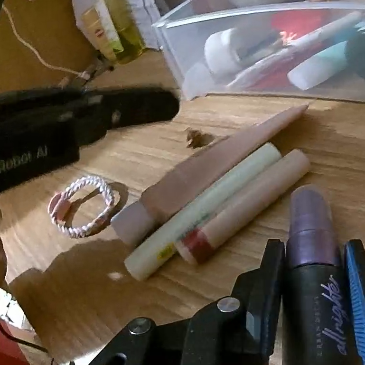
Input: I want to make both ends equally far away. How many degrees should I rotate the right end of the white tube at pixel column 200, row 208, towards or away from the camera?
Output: 0°
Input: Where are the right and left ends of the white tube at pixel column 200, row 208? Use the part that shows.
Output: column 275, row 147 and column 129, row 272
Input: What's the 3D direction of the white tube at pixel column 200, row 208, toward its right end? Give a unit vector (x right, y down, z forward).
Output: x=0.78, y=-0.63, z=0.01
